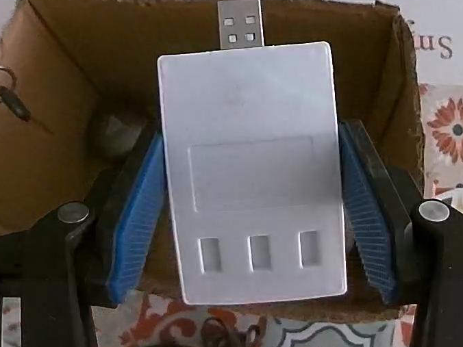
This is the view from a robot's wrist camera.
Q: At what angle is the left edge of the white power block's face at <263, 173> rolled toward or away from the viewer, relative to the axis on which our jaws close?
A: Away by 3°.
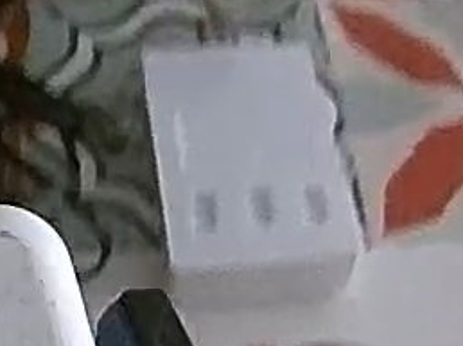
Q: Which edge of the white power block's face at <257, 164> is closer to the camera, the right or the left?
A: Left.
